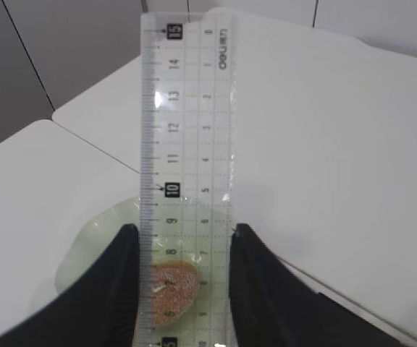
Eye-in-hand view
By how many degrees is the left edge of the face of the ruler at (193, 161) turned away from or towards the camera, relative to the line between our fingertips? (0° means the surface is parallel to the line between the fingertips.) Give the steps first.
Normal (right, down, forward): [0.13, 0.12, -0.98]
Line between the fingertips: [1.00, -0.01, 0.09]
Result: Towards the camera by 2 degrees
